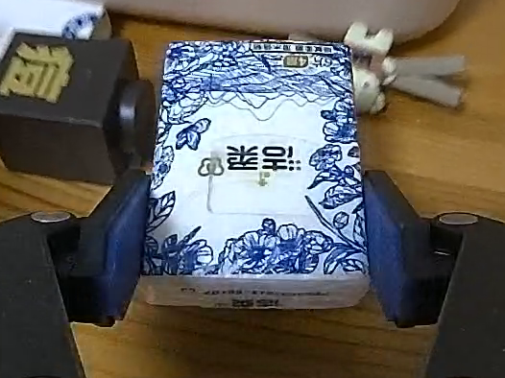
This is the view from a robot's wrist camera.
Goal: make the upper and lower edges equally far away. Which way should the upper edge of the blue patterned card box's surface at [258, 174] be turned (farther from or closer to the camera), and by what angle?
turn it closer to the camera by 31 deg
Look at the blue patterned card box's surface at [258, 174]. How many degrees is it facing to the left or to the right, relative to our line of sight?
to the left by 1 deg
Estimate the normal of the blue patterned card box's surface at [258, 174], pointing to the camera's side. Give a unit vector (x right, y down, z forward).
(-0.02, -0.50, -0.87)
